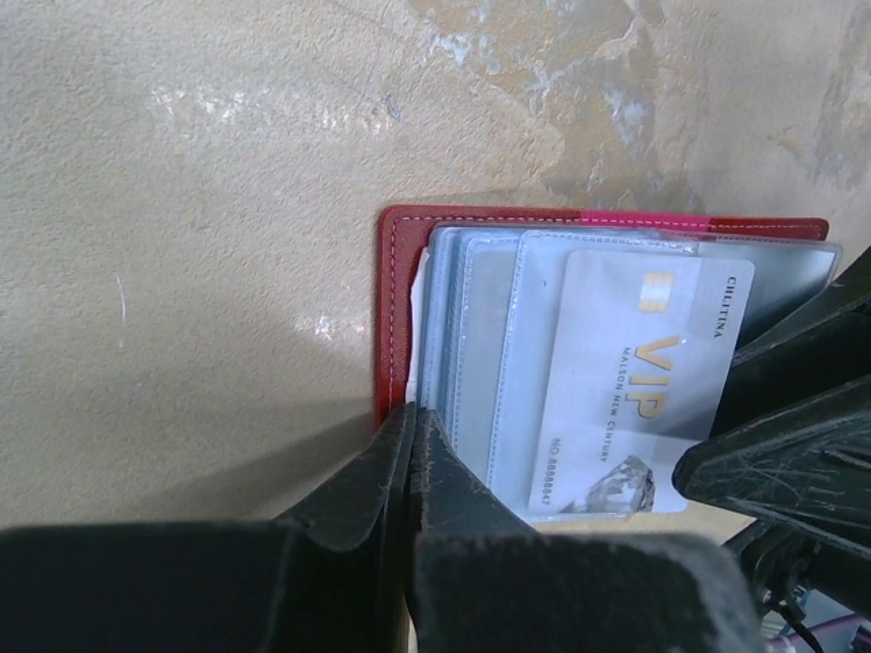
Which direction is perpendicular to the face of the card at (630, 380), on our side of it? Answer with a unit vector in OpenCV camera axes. (0.10, 0.33, -0.94)
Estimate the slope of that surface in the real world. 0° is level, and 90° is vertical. 27 degrees
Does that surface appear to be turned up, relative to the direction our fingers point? yep
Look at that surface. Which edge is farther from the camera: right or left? right
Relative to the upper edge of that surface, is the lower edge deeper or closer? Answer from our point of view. deeper
